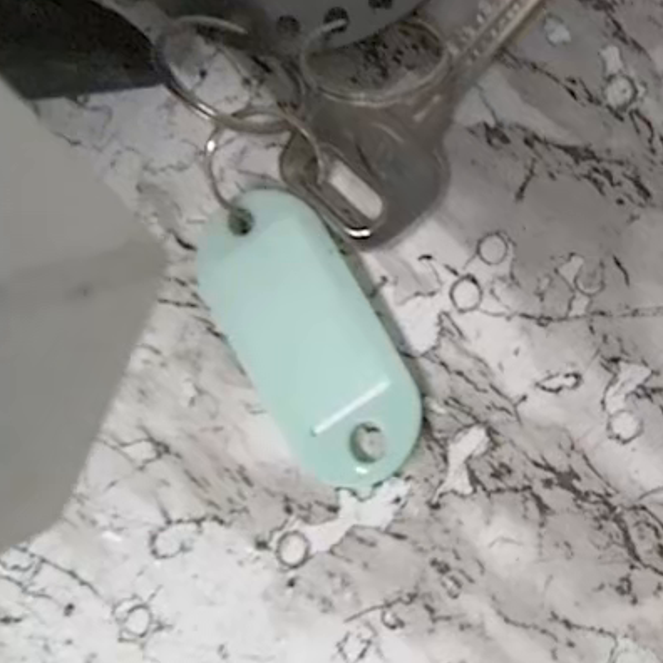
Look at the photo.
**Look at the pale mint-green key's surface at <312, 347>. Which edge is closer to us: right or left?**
right

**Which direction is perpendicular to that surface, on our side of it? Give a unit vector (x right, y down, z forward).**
x=-0.33, y=-0.09, z=-0.94

